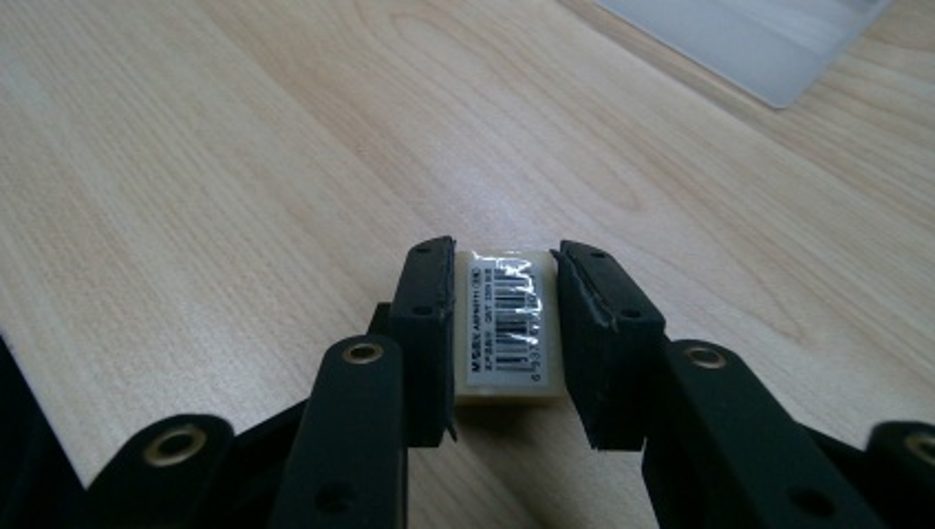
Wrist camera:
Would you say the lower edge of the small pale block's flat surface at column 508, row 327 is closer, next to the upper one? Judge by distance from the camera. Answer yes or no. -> Yes
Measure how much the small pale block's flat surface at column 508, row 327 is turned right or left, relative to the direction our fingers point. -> Right by 2 degrees
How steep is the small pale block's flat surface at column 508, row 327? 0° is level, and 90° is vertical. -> 2 degrees
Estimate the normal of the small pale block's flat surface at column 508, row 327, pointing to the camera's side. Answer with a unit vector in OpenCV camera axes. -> x=0.03, y=-0.45, z=-0.89
